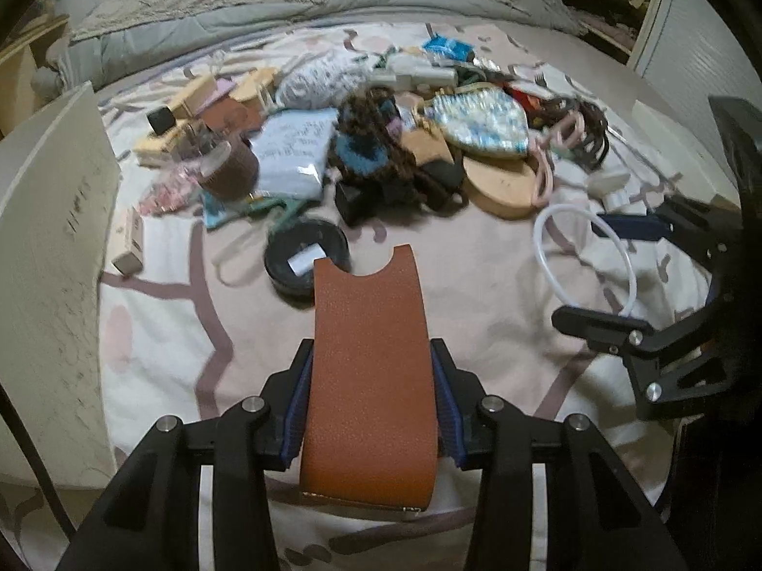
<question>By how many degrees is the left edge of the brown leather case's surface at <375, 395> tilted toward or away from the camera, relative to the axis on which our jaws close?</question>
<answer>2 deg away from the camera</answer>
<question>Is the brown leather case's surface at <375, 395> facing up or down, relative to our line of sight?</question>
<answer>up</answer>
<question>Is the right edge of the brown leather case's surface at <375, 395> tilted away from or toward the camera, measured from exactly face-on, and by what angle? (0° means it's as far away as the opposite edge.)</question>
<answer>0 deg</answer>
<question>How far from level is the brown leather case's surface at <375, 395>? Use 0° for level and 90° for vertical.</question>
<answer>10 deg</answer>
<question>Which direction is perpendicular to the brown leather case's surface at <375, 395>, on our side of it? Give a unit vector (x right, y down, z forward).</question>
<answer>[0.01, -0.61, -0.79]</answer>
